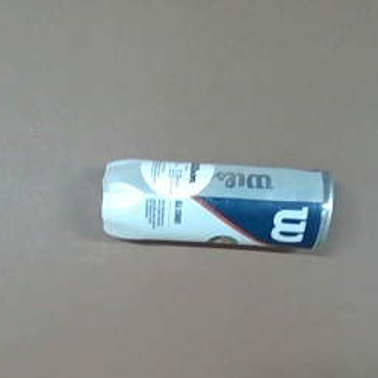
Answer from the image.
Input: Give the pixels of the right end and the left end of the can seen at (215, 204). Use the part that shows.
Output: (331, 215) and (102, 194)
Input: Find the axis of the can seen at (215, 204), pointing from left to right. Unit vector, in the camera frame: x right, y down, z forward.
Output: [1.00, 0.09, 0.01]
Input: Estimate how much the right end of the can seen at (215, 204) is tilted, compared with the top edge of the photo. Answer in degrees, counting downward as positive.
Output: 5
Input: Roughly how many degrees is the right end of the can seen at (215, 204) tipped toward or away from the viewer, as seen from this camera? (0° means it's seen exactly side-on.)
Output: away from the viewer by 3 degrees
